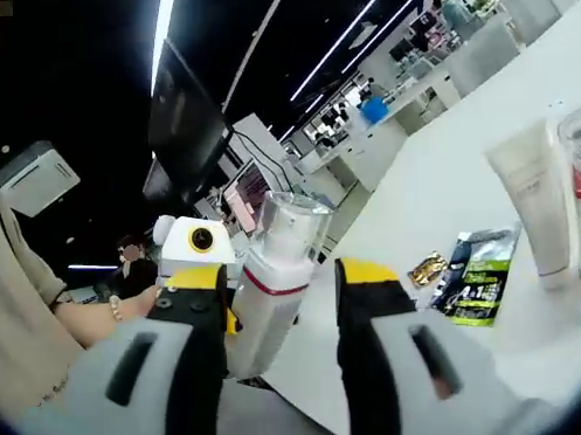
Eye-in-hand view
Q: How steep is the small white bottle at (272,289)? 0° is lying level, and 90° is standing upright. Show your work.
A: Ends: upper (298,195); lower (244,380)
Axis, lower to upper (right, down, forward): (0.24, -0.95, -0.19)
Up: (-0.65, -0.75, -0.14)
Result: 35 degrees
